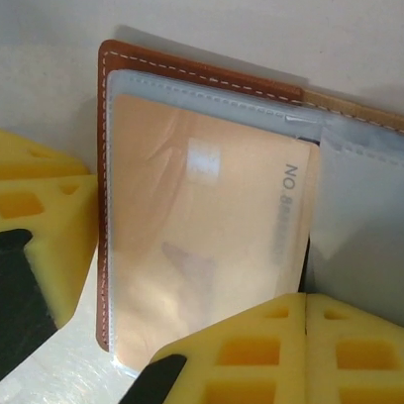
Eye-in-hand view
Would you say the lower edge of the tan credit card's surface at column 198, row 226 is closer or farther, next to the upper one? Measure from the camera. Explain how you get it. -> Normal (right, down, forward): (-0.56, 0.30, -0.77)
Result: farther
